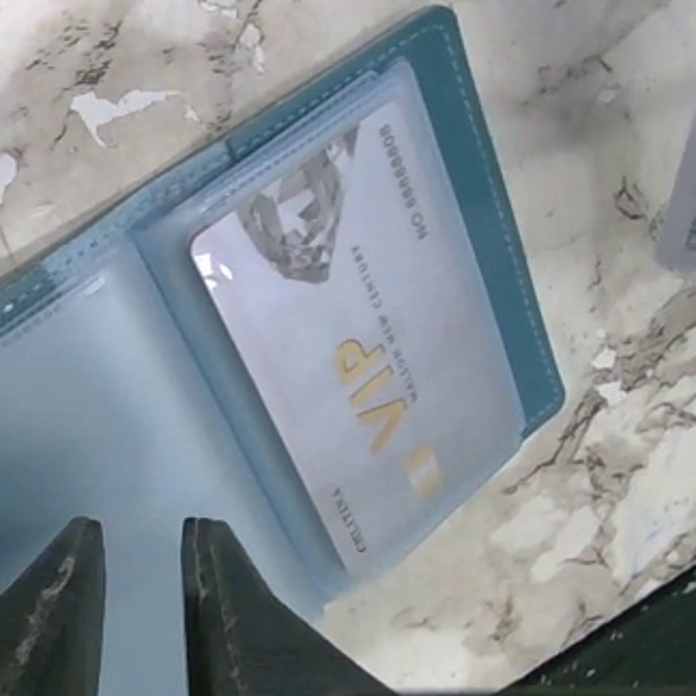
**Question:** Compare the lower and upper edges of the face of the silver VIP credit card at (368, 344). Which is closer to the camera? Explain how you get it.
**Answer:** Normal (right, down, forward): [0.64, 0.17, -0.75]
Result: Upper.

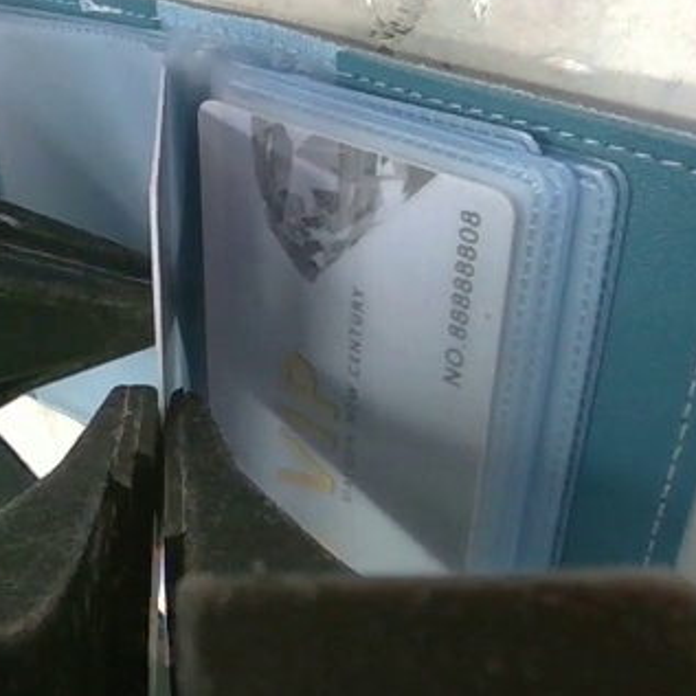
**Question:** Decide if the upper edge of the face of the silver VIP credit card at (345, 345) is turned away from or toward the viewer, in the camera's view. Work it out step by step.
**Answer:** Normal (right, down, forward): [-0.61, 0.41, -0.68]
Result: Toward.

